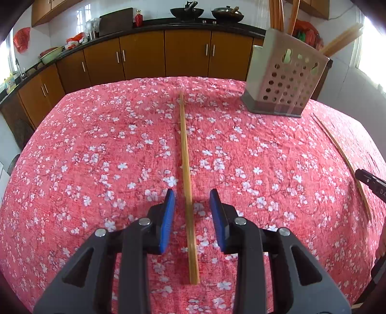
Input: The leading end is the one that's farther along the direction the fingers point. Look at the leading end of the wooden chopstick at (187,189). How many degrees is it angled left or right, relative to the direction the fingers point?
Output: Left by 6 degrees.
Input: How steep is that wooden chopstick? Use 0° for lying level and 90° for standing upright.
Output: 0 degrees.
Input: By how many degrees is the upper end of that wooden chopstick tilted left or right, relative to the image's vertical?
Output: Left by 4 degrees.
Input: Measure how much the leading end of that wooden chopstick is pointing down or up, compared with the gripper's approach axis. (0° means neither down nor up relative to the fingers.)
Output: Up by 36 degrees.
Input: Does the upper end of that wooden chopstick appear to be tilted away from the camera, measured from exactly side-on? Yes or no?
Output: Yes.
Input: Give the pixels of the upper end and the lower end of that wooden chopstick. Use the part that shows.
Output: (181,93) and (195,284)
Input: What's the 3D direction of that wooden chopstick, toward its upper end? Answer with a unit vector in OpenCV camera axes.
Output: (-0.09, -0.78, 0.62)
